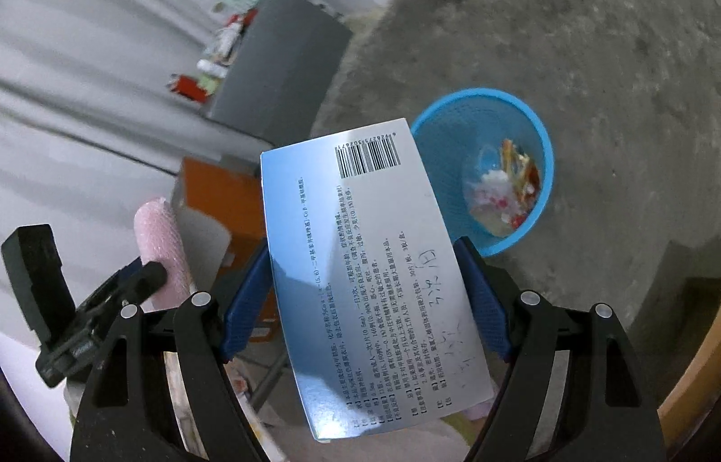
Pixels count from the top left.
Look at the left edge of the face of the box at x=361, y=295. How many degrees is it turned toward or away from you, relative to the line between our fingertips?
1 deg away from me.

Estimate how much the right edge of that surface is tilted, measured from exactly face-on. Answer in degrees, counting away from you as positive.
-2

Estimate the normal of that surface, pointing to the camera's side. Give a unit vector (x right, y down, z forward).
(-0.03, -0.23, -0.97)

